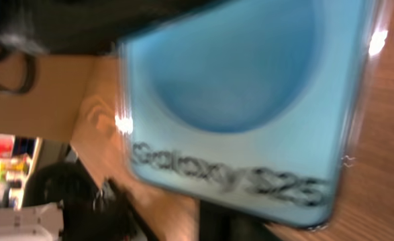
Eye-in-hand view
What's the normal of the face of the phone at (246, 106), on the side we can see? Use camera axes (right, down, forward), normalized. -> (-0.36, 0.21, -0.91)
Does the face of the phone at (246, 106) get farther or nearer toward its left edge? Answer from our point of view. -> Farther.
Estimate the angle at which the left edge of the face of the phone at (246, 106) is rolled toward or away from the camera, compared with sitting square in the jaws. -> Away by 26°.
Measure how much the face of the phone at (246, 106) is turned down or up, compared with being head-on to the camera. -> Down by 9°.
